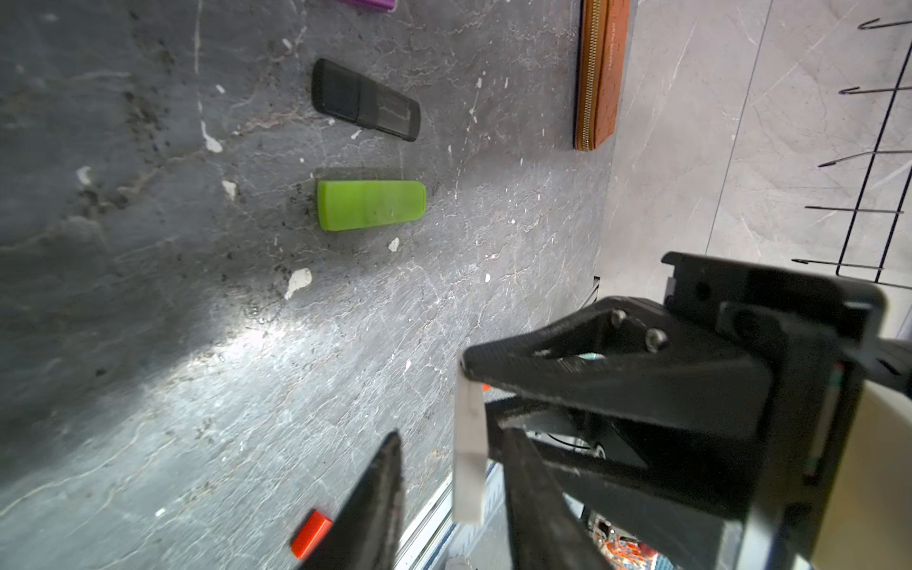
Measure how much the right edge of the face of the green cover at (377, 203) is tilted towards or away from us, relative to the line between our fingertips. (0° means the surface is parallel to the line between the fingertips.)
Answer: 54° away from us
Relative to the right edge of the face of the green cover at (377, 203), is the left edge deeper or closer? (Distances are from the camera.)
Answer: closer
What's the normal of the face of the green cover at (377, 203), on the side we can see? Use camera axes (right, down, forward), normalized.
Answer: [0.82, 0.22, -0.54]
